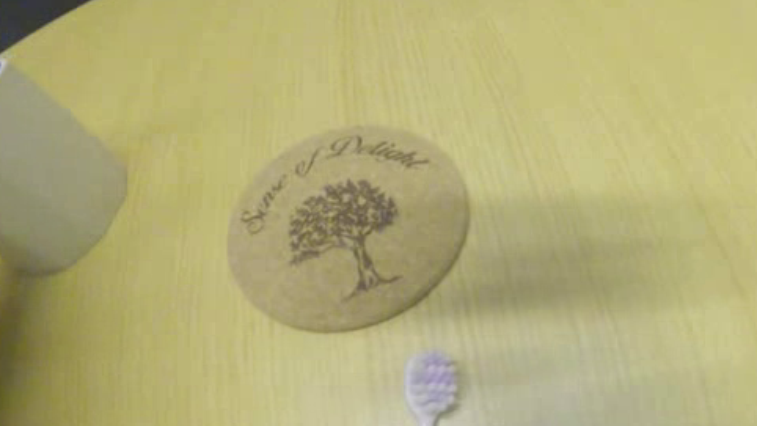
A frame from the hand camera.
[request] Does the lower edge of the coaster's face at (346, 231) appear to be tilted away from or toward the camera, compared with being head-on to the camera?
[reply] toward the camera
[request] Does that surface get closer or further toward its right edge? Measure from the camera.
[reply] closer
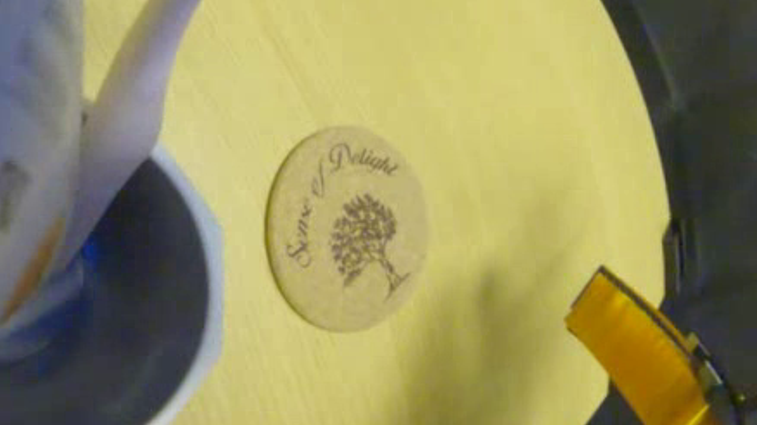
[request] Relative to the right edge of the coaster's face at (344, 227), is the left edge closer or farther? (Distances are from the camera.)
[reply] closer
